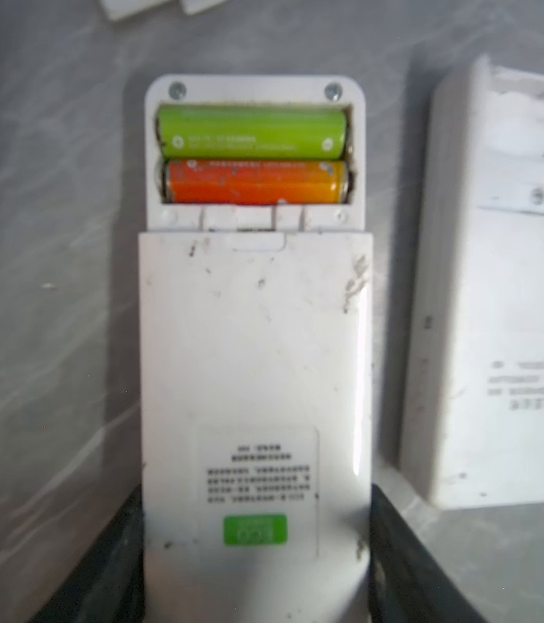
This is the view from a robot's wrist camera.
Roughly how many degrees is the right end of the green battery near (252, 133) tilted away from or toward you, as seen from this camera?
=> 5 degrees away
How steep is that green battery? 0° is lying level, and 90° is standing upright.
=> 6 degrees
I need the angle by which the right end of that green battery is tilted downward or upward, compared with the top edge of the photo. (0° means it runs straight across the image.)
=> 0 degrees
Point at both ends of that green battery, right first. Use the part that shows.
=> (346, 133) and (157, 134)
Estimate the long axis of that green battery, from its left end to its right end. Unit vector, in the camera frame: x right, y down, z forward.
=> [0.99, -0.04, 0.12]
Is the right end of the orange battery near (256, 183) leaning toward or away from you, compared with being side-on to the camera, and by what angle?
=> 3 degrees away
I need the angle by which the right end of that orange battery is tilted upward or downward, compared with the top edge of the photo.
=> 0 degrees
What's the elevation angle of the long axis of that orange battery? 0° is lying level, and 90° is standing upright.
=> 8 degrees
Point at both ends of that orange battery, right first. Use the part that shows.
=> (348, 183) and (164, 182)
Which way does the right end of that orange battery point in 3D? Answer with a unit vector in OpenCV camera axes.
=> [1.00, -0.02, 0.10]
